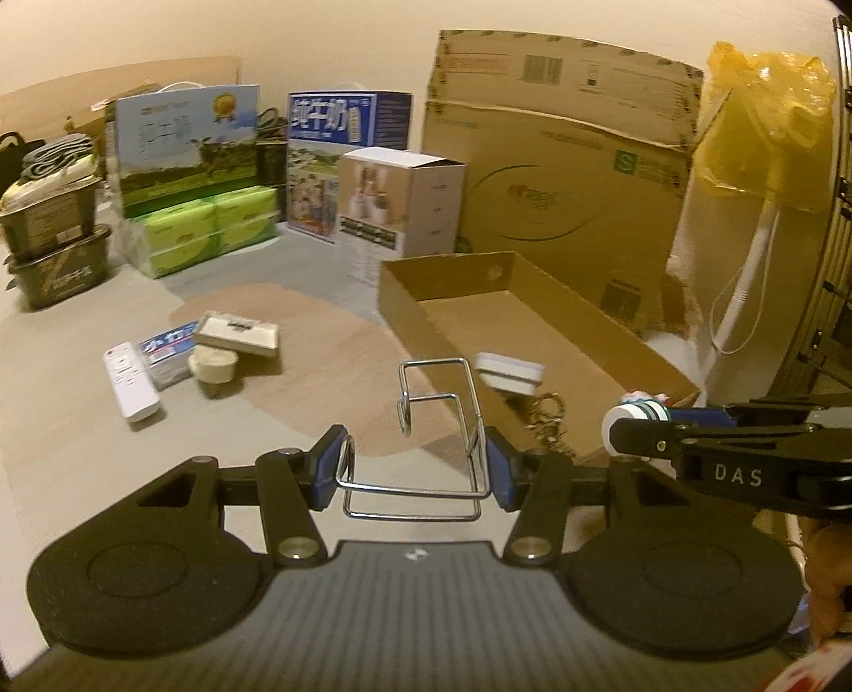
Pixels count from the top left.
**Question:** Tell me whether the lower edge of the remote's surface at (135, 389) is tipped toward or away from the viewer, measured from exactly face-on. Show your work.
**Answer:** Normal (right, down, forward): [0.04, -0.83, -0.56]
Result: Toward

